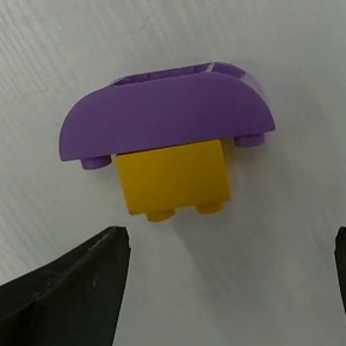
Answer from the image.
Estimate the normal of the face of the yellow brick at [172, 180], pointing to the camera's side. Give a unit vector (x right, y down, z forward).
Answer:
x=-0.12, y=0.34, z=-0.93
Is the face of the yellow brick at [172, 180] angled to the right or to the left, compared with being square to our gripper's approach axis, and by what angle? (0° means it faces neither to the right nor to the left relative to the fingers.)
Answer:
1° right.
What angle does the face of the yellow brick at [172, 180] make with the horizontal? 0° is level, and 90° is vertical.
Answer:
1°.
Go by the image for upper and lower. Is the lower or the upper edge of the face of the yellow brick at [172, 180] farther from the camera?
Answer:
Lower.
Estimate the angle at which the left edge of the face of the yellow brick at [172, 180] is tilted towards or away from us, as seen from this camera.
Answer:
7° away.
